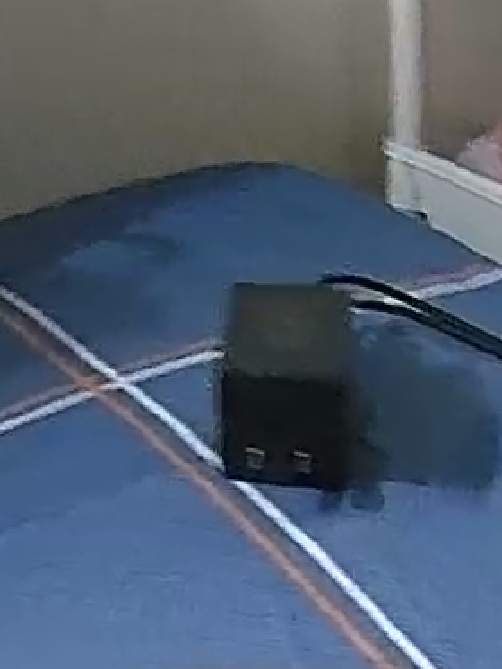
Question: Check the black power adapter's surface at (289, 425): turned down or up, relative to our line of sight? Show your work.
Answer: Normal (right, down, forward): [-0.01, 0.41, -0.91]
Result: Down

